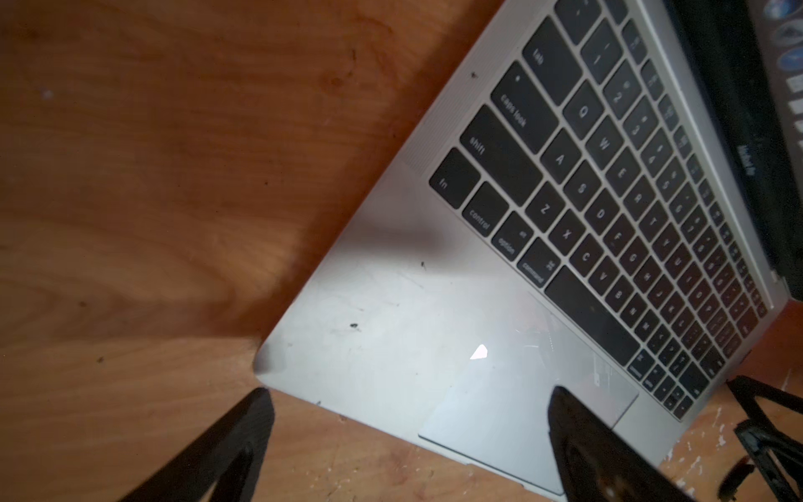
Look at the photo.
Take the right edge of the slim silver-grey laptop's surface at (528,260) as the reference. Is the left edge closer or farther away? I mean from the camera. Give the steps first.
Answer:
Normal (right, down, forward): [0.28, 0.29, -0.91]
Result: Closer
